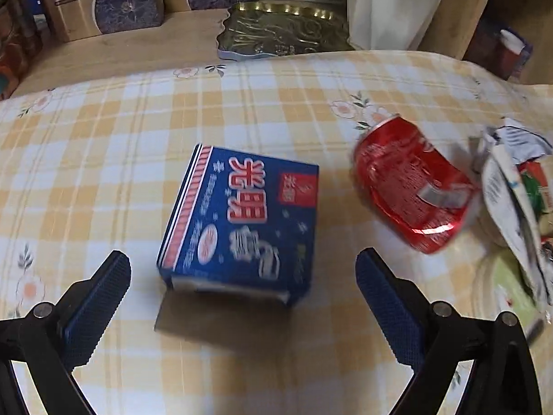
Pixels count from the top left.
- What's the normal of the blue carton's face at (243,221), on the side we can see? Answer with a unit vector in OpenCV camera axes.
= [0.13, -0.48, -0.87]
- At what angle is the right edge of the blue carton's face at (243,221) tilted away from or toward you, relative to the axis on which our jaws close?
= Away by 1°
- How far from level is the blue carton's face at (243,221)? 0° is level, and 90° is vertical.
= 1°
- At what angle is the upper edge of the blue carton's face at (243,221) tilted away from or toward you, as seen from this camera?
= Away by 26°
